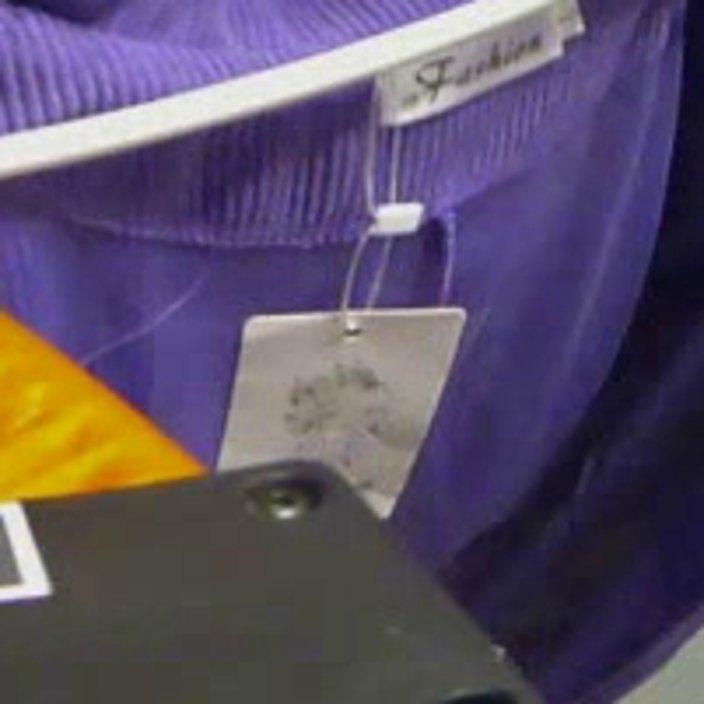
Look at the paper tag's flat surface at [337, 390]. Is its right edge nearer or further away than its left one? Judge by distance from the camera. Further away.
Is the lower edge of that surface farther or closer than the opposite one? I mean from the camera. Farther.
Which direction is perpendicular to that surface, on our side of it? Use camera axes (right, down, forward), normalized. x=0.39, y=0.57, z=-0.73
